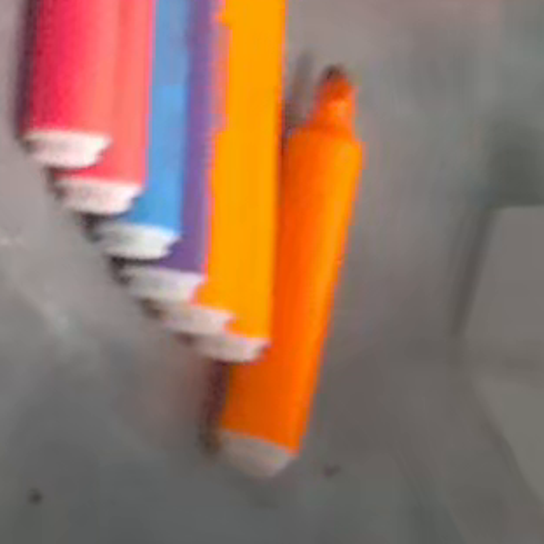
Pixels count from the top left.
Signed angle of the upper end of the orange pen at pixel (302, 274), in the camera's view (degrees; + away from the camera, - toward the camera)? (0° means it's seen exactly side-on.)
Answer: 30
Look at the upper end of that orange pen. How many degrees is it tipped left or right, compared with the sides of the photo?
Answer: 12 degrees right
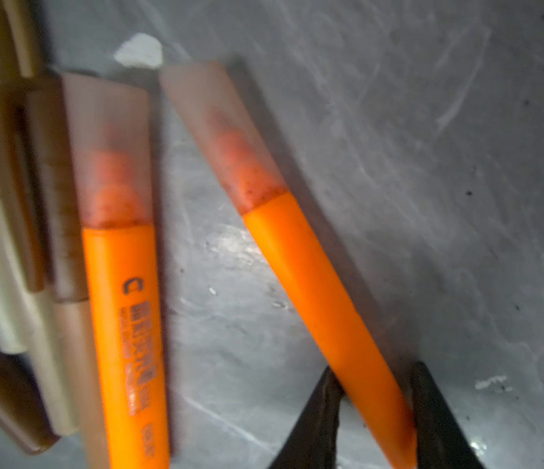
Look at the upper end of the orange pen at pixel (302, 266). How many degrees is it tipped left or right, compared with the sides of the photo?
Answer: 30 degrees left
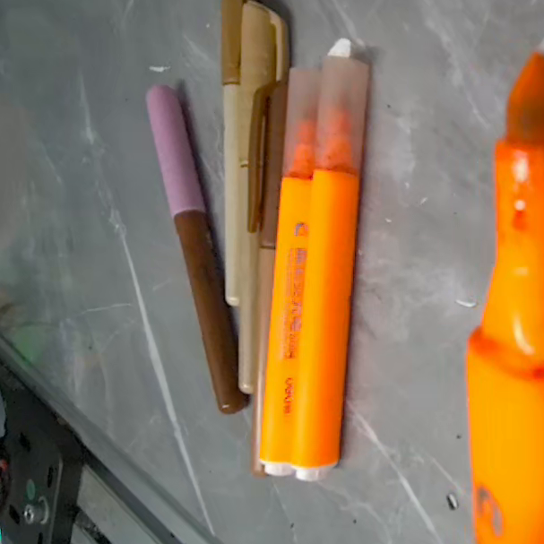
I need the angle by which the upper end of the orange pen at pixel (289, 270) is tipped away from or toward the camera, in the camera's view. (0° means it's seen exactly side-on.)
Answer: 3 degrees toward the camera
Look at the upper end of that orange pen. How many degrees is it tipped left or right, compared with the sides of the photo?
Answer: 4 degrees right
